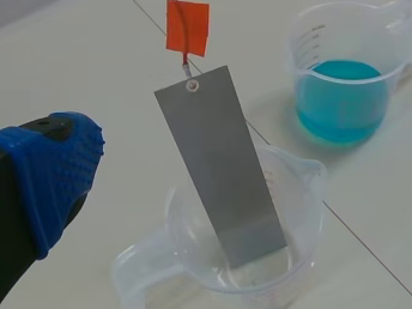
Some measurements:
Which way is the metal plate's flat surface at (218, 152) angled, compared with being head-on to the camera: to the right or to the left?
To the right.
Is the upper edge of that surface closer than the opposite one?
Yes.
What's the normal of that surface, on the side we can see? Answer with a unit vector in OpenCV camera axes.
[0.17, 0.41, -0.90]
